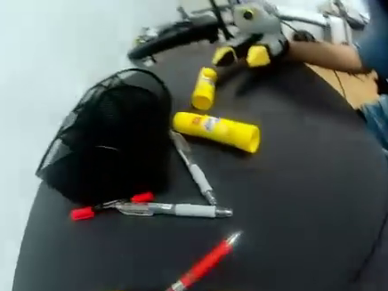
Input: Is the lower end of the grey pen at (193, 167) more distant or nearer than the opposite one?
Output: Nearer.
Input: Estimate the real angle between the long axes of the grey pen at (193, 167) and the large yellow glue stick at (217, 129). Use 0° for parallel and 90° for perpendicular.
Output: 33 deg.
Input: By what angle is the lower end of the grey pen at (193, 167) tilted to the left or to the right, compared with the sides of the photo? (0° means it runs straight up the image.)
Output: 29 deg to the right.
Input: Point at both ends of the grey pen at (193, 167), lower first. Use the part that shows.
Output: (213, 205) and (172, 129)
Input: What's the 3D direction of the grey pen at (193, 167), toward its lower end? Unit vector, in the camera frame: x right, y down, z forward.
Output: x=0.34, y=0.53, z=-0.77
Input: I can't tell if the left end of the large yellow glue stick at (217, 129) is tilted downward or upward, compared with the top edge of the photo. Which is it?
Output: Upward.
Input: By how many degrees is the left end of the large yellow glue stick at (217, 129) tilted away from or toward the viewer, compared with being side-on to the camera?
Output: 32 deg away from the viewer.
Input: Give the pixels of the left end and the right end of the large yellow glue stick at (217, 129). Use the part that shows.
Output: (173, 121) and (260, 141)
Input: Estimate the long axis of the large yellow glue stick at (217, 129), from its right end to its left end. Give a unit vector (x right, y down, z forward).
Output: x=-0.78, y=-0.21, z=0.59
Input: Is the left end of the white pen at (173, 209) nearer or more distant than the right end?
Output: More distant.
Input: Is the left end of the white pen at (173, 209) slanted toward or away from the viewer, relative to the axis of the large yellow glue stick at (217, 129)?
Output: Toward the viewer.
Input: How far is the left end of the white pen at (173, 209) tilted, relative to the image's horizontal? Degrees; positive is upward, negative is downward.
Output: 2
